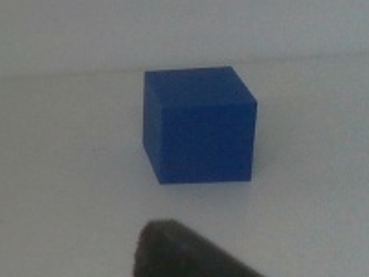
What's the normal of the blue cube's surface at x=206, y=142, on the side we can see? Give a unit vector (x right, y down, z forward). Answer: [0.18, 0.47, -0.87]
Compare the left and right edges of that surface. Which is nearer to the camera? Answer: left
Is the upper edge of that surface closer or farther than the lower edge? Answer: closer
